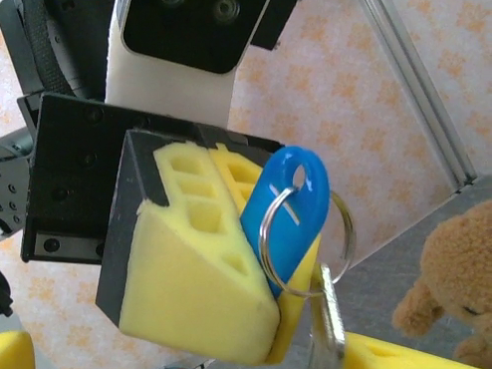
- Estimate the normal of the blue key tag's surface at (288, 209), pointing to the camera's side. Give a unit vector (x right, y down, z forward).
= [-0.83, -0.14, -0.55]
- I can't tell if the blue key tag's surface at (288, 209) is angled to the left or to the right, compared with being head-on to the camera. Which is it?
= To the left.
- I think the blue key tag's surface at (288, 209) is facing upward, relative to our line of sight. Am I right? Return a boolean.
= True
